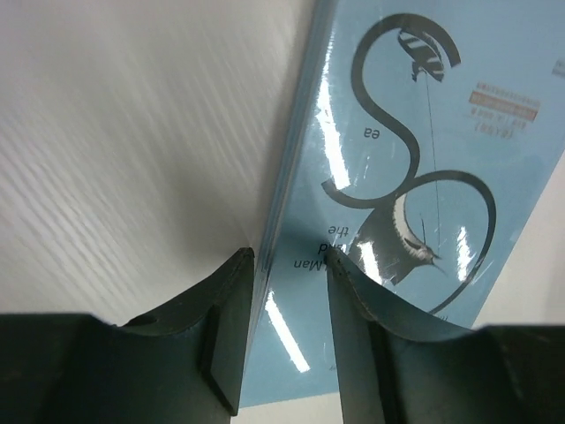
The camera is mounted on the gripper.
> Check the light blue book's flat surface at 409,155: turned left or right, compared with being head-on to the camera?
right
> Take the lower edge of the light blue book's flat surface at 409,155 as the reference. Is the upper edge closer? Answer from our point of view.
yes
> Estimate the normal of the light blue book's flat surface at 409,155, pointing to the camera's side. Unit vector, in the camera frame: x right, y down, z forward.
[0.32, 0.41, -0.86]
